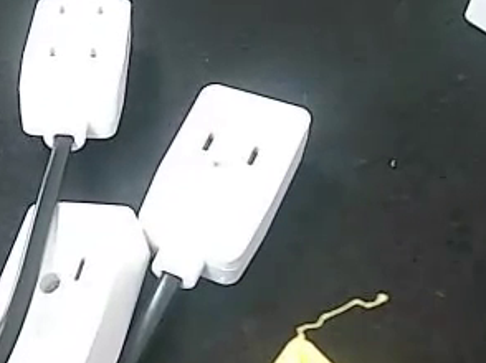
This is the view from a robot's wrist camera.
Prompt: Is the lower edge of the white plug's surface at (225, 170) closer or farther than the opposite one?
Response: Closer

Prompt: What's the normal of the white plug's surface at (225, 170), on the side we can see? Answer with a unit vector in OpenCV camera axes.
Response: [0.11, -0.51, -0.86]

